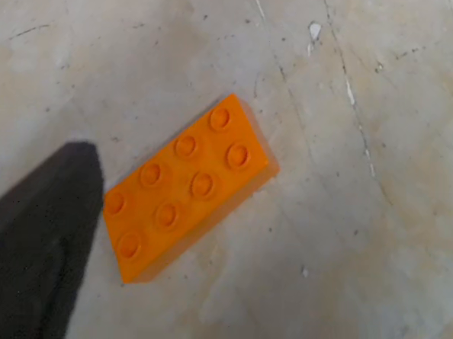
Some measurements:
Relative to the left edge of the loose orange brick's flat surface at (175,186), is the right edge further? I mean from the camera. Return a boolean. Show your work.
Normal (right, down, forward): (-0.35, -0.11, -0.93)
Result: false
